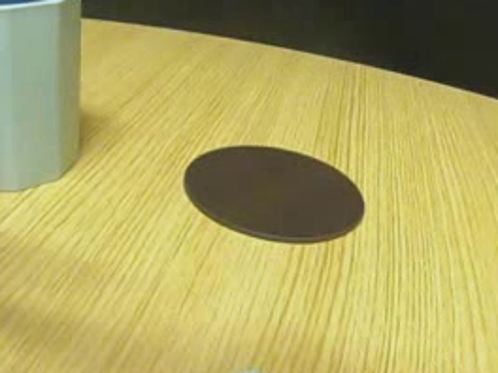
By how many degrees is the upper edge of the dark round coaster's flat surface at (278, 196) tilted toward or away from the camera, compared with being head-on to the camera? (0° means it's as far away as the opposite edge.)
Away from the camera by 57 degrees.
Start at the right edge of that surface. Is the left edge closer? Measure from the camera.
Yes.
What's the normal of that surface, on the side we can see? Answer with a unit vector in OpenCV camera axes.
x=0.14, y=-0.84, z=-0.52
